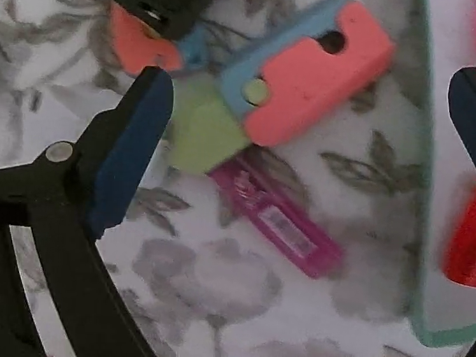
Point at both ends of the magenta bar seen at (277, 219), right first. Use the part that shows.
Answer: (336, 271) and (222, 162)
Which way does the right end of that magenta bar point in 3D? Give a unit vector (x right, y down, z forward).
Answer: (0.67, 0.75, -0.05)
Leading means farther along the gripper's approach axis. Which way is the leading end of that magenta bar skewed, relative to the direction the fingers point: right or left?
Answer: Left.
